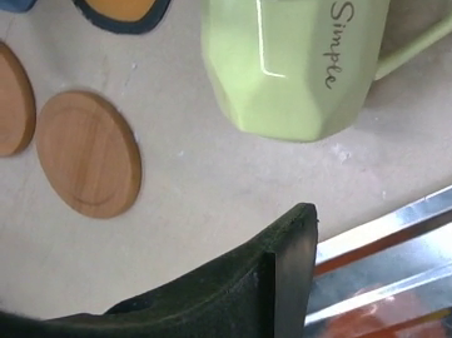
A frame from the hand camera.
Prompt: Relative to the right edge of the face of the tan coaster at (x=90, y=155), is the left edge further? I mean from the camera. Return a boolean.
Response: True

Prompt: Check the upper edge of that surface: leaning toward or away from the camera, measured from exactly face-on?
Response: Toward.

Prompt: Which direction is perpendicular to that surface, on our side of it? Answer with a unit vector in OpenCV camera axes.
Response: (-0.63, 0.26, -0.73)

